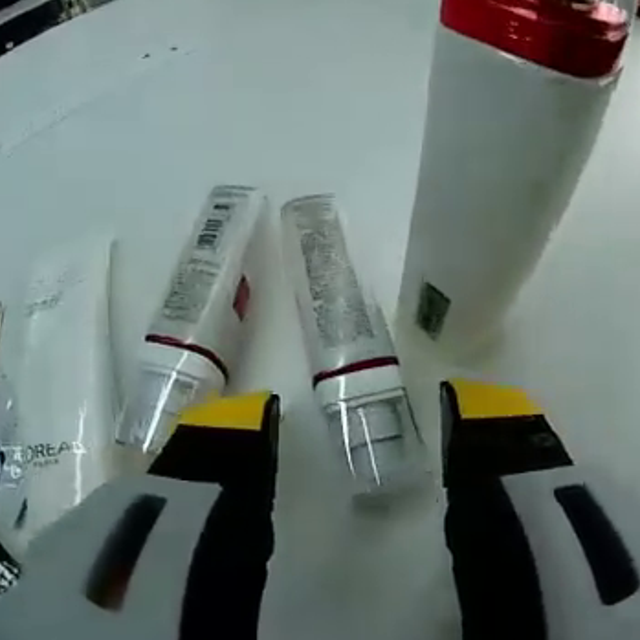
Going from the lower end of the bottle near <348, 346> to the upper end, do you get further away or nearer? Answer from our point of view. further away
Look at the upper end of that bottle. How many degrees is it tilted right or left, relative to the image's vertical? left by 18 deg
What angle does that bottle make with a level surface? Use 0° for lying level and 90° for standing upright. 4 deg
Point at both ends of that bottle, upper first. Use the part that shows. <302, 198> and <399, 490>
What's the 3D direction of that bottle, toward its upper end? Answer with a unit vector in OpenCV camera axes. (-0.25, -0.87, 0.43)
